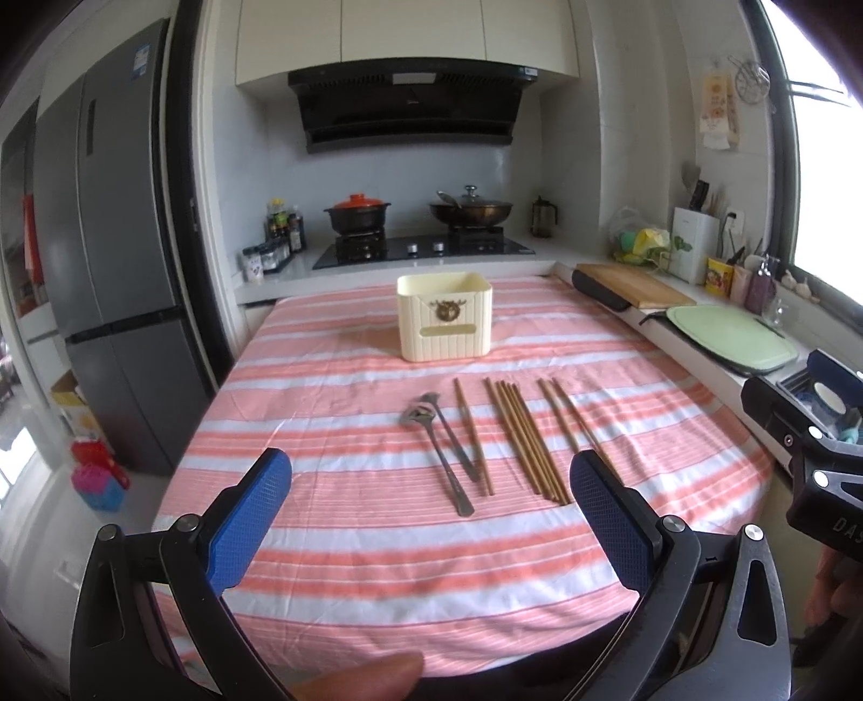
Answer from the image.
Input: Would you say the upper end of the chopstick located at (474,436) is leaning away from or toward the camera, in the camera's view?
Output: away from the camera
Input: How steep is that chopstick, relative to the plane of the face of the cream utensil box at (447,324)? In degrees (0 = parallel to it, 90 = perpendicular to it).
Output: 88°
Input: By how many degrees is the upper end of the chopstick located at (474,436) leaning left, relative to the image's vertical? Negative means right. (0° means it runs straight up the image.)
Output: 18
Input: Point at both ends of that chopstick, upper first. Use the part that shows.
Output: (454,377) and (493,495)
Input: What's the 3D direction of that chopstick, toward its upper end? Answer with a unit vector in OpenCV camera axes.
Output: (-0.12, -0.46, 0.88)
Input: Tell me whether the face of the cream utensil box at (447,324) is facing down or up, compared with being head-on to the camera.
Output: down
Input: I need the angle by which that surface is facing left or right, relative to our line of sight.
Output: 9° right
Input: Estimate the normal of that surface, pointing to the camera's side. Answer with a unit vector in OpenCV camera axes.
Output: (0.10, 0.48, -0.87)
